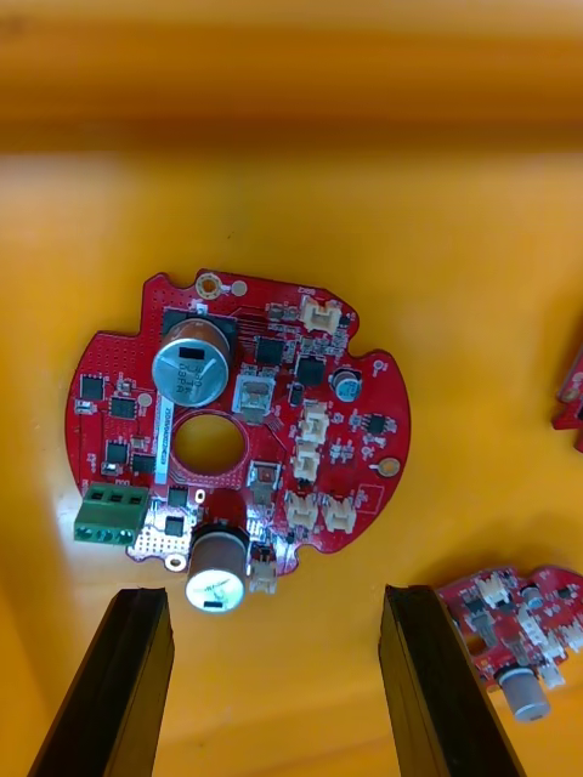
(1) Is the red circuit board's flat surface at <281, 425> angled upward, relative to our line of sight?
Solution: no
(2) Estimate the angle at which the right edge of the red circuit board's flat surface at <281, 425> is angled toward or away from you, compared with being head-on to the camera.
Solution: 4° away
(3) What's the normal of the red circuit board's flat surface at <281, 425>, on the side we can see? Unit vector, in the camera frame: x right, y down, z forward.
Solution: [0.08, 0.42, -0.90]
